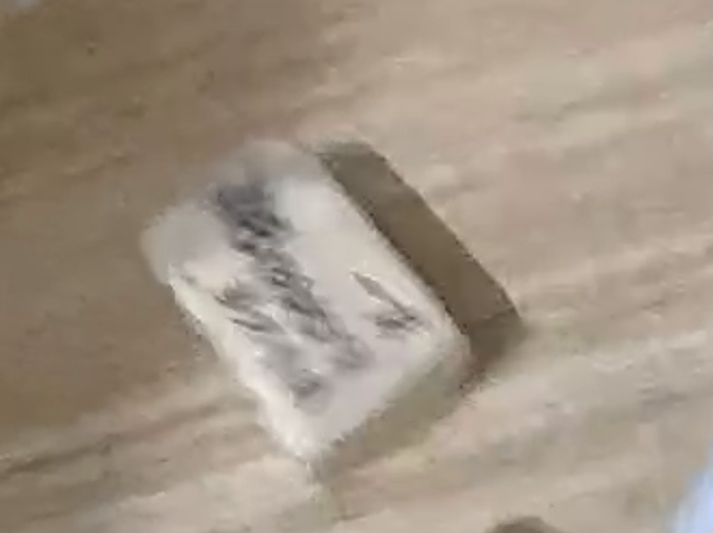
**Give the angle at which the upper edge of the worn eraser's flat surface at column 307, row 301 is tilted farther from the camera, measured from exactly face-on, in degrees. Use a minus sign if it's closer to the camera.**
33

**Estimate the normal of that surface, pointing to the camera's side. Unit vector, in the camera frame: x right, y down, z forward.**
(-0.18, -0.56, -0.81)

